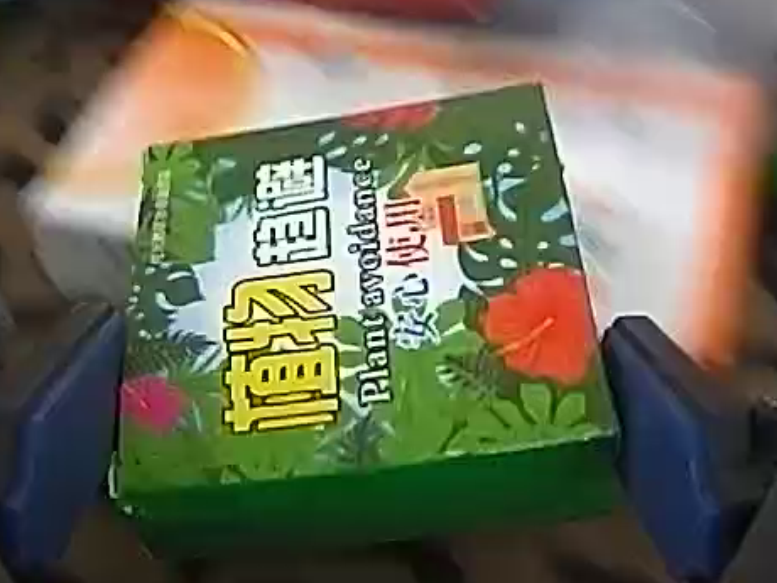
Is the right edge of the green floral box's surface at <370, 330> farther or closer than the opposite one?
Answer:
closer
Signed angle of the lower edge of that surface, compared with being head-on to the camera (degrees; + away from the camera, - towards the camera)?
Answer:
-35
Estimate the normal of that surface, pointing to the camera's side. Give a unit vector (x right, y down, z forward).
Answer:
(-0.19, -0.59, -0.78)
